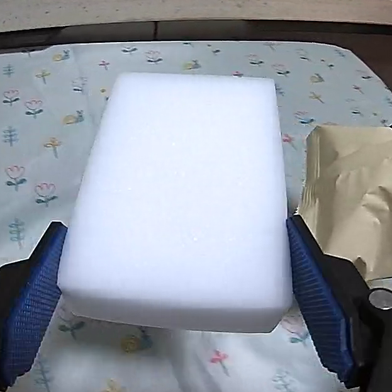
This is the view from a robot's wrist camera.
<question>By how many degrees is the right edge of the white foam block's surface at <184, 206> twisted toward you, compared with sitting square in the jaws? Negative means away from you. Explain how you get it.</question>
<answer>Normal (right, down, forward): x=0.04, y=-0.55, z=-0.84
Line between the fingertips: x=1.00, y=0.00, z=0.07
Result: 1</answer>
